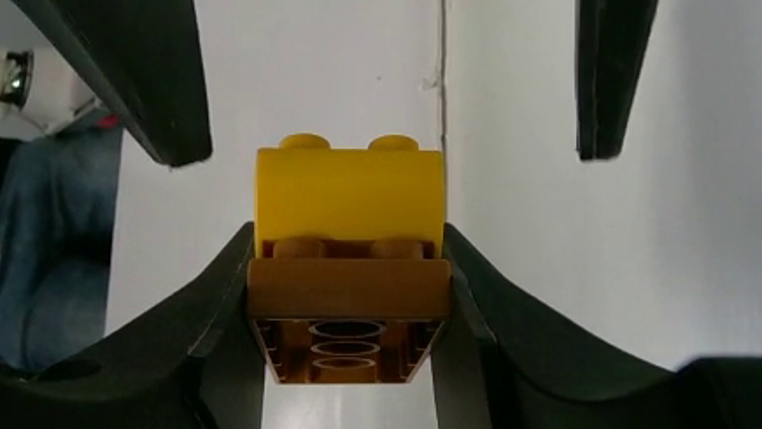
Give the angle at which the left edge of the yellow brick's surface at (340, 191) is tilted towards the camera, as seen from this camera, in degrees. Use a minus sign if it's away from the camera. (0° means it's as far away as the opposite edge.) -3
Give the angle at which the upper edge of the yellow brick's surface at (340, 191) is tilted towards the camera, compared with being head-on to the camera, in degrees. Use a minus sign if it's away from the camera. -4
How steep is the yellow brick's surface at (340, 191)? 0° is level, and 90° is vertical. 51 degrees
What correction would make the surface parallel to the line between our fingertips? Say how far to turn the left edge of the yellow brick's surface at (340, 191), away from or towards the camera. turn it towards the camera by 2 degrees
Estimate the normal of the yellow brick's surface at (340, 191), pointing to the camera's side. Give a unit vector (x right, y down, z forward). x=0.00, y=-0.04, z=-1.00
